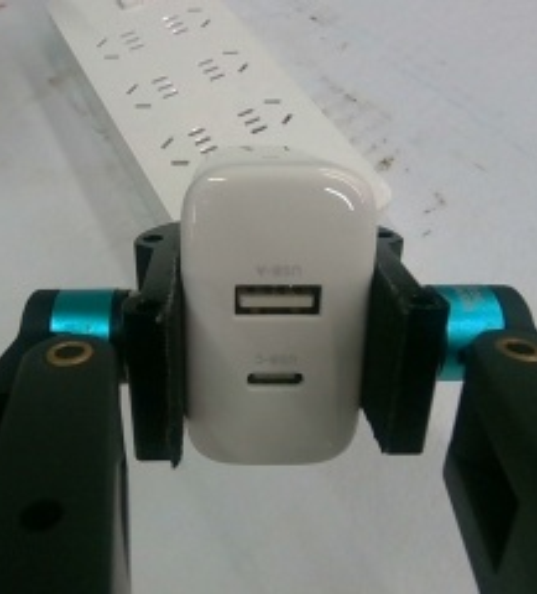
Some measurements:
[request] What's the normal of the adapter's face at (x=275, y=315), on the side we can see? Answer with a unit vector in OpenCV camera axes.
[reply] (0.07, 0.27, -0.96)
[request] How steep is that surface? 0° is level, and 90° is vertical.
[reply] 46°
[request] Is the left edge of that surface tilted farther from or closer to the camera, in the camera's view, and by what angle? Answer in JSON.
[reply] {"direction": "closer", "degrees": 5}
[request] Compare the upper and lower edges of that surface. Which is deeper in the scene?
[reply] the lower edge
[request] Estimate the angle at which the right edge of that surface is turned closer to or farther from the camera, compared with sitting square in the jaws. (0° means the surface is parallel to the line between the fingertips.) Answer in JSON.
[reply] {"direction": "closer", "degrees": 1}
